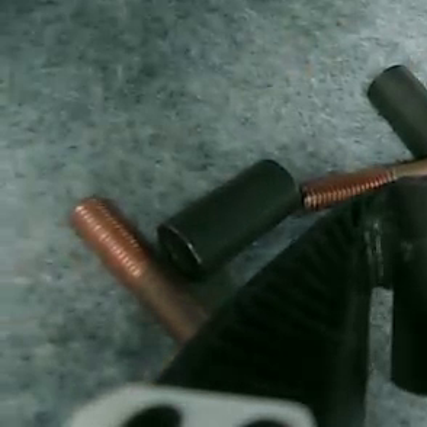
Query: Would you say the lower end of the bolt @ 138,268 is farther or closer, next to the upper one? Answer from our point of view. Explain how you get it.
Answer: Ends: lower 196,332; upper 79,202
Axis, upper to lower (right, down, forward): (0.62, 0.67, -0.41)
Result: closer
